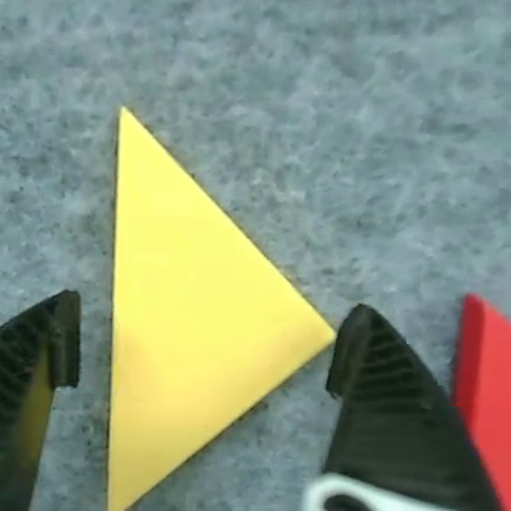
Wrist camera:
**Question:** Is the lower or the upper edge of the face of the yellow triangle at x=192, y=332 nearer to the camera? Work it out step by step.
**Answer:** Normal (right, down, forward): x=0.14, y=0.27, z=-0.95
Result: The upper edge

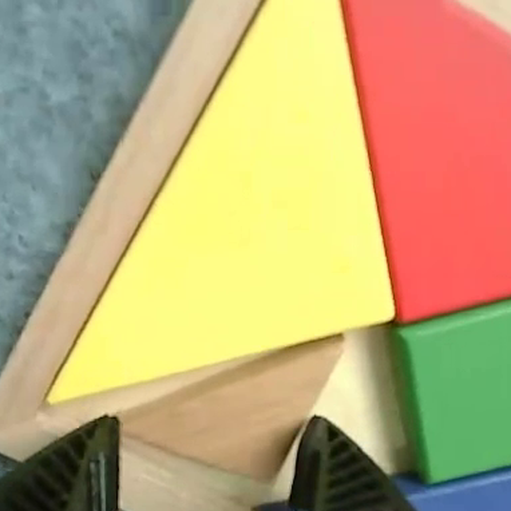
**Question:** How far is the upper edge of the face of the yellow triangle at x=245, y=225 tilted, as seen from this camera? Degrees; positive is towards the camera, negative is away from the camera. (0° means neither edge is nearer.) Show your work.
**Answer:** Normal (right, down, forward): x=0.12, y=0.23, z=-0.97
Result: 11

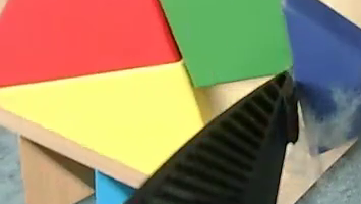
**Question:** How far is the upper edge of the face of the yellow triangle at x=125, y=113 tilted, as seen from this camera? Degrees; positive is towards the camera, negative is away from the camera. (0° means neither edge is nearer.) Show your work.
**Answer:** Normal (right, down, forward): x=-0.26, y=0.62, z=-0.74
Result: 42

